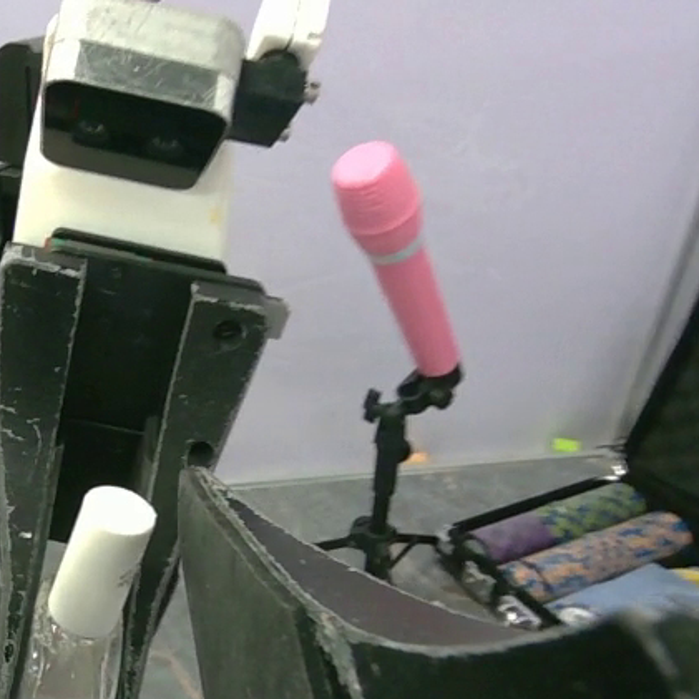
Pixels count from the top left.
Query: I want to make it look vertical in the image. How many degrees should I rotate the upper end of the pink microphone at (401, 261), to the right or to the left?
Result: Turn it 21 deg right.
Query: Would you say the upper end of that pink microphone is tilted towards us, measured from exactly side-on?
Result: Yes.
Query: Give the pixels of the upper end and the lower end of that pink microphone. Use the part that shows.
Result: (356, 146) and (445, 375)
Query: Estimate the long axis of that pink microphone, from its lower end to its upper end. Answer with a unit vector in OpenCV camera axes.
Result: [-0.28, -0.55, -0.79]
